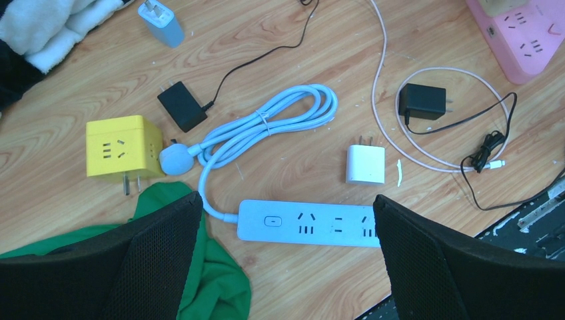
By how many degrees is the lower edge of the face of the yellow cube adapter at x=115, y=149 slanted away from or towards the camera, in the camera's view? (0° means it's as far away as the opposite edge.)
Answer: 15° towards
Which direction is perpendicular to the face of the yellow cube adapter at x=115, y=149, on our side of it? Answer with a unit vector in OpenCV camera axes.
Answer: [0.03, -0.19, -0.98]
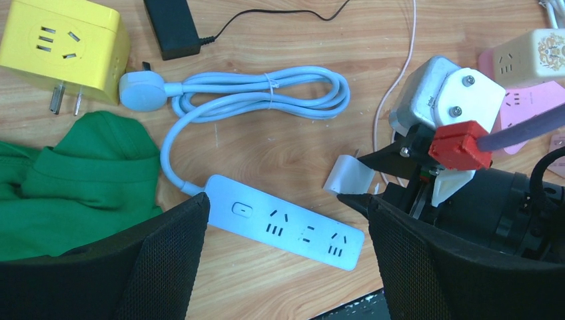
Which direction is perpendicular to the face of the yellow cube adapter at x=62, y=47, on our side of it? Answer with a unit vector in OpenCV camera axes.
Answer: [0.35, -0.02, -0.94]
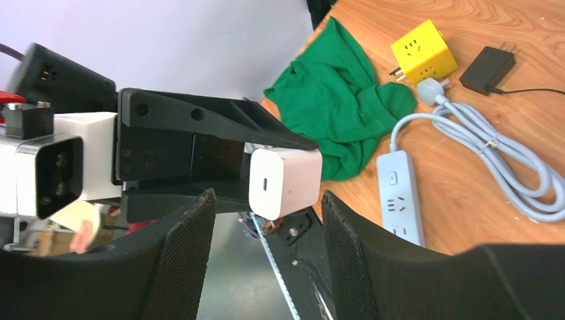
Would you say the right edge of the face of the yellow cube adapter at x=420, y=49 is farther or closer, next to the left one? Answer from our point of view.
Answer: Closer
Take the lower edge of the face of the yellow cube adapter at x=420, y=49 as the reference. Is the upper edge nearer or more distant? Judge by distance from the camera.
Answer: More distant
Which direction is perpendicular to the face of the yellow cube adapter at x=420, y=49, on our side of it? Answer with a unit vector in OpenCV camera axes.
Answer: [-0.69, -0.25, -0.68]
